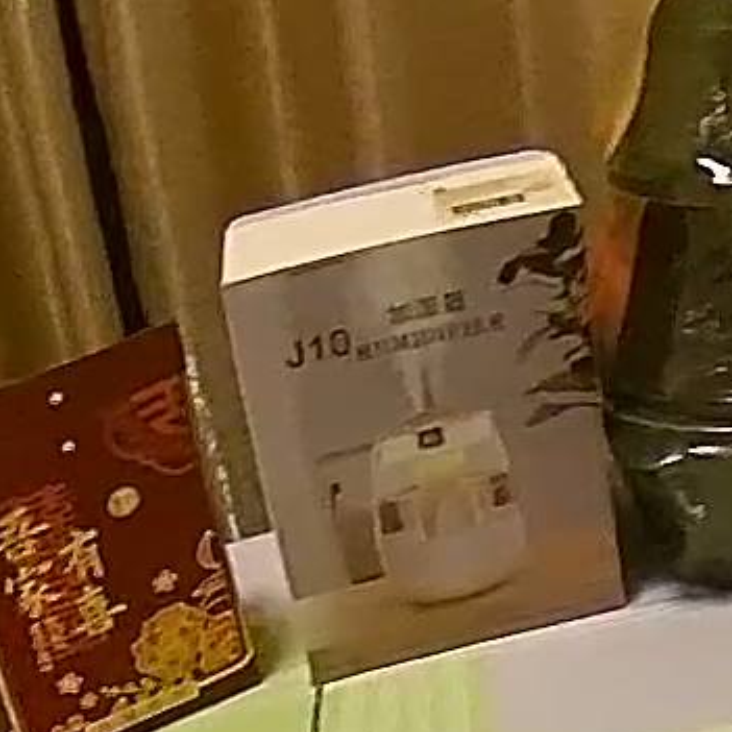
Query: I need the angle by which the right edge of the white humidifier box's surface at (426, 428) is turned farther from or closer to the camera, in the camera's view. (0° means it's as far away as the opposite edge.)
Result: farther by 5 degrees
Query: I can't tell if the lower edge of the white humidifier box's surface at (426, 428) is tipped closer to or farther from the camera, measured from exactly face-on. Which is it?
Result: farther
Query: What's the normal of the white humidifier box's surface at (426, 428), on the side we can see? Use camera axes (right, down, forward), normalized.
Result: x=0.05, y=0.27, z=-0.96
